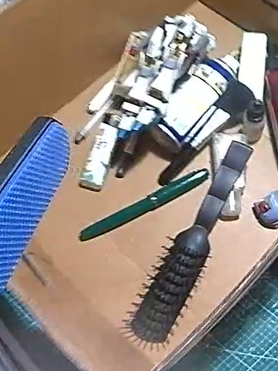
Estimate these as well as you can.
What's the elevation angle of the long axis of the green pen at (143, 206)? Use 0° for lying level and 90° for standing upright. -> 2°.
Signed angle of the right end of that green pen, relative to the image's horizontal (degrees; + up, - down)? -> 27
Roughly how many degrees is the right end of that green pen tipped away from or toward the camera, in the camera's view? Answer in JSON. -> {"direction": "toward", "degrees": 1}
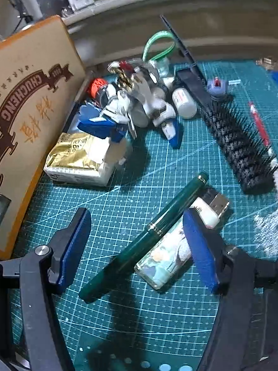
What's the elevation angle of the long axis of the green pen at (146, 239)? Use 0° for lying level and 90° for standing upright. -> 5°.
